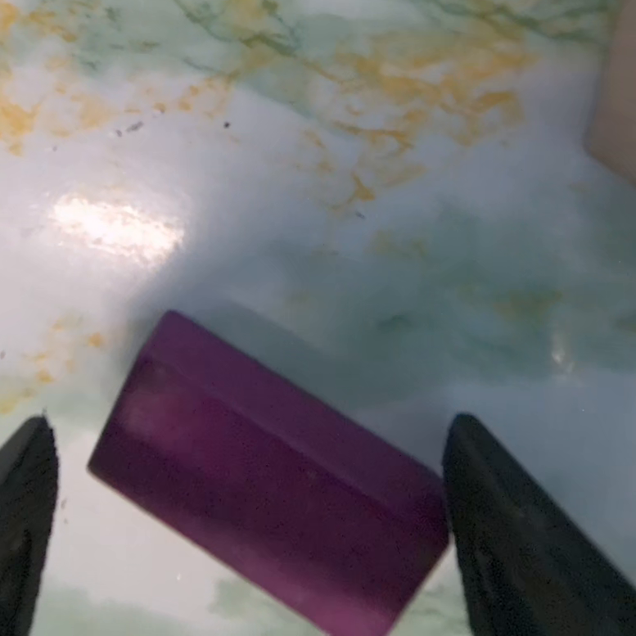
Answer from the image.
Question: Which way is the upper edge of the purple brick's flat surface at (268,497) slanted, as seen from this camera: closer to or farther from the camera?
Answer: closer to the camera

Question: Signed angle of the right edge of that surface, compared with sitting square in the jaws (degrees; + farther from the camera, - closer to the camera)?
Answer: -9

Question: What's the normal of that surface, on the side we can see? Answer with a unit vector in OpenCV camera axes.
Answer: [-0.03, 0.41, -0.91]

